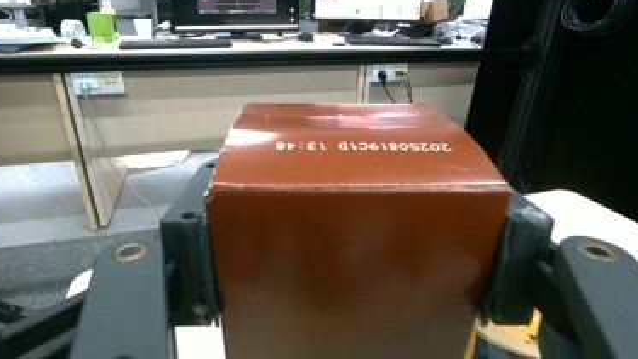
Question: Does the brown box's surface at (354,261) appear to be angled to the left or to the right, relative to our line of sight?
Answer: Right

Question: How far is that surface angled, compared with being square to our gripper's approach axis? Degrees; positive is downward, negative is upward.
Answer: 6

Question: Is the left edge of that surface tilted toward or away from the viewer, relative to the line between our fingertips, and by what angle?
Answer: 2 degrees toward

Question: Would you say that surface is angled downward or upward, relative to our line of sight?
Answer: Down

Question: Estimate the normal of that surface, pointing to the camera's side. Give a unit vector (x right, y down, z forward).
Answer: x=0.07, y=0.46, z=-0.89

